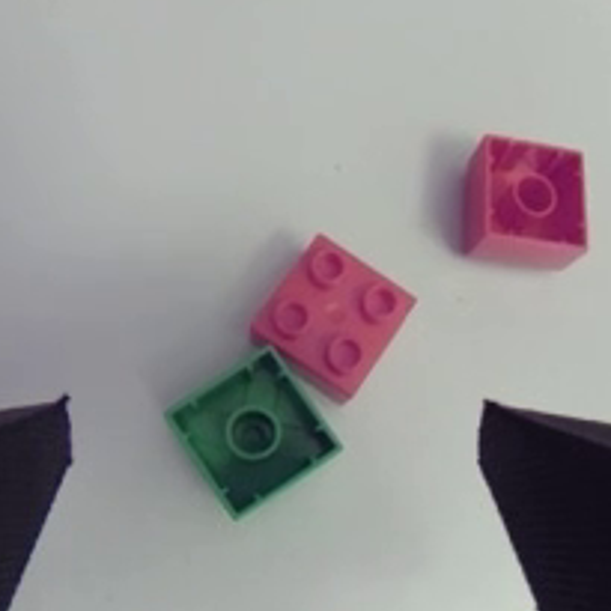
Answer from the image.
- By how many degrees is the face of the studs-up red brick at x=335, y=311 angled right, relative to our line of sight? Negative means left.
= 7
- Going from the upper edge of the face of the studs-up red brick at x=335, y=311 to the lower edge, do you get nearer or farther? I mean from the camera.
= Nearer.
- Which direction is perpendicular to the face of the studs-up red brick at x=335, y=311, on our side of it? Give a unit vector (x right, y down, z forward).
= x=0.08, y=-0.23, z=-0.97
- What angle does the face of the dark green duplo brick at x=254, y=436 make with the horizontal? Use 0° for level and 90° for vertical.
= 2°.
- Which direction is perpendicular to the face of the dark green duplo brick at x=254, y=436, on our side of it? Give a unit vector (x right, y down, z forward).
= x=0.03, y=-0.27, z=-0.96
